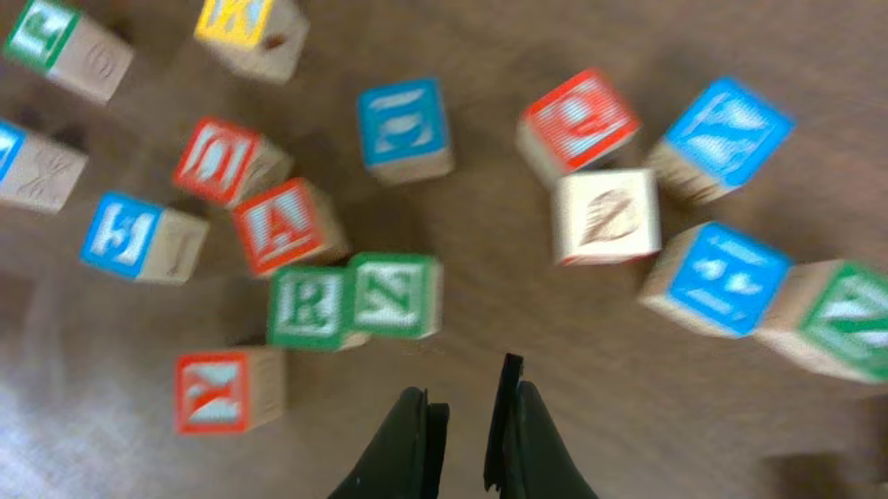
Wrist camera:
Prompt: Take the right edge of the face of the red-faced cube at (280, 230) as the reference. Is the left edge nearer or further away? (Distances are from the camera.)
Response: Further away.

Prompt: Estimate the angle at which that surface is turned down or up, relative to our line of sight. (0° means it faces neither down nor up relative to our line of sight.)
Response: Up by 10 degrees.

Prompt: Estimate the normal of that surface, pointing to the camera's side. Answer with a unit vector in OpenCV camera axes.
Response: x=-0.11, y=-0.12, z=-0.99

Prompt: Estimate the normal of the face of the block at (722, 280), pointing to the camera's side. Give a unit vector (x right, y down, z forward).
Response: x=-0.13, y=-0.11, z=-0.99

